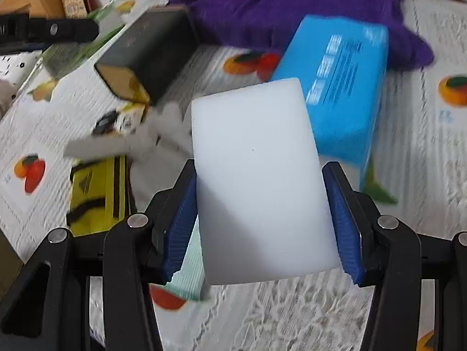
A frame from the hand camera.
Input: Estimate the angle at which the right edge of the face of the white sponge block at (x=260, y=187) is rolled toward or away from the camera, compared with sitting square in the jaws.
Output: 7 degrees toward the camera.
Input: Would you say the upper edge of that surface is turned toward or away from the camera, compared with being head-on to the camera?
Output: Away from the camera.
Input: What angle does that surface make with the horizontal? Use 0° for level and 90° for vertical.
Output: 16 degrees.
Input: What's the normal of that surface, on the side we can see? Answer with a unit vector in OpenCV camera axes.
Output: [-0.22, -0.19, -0.96]
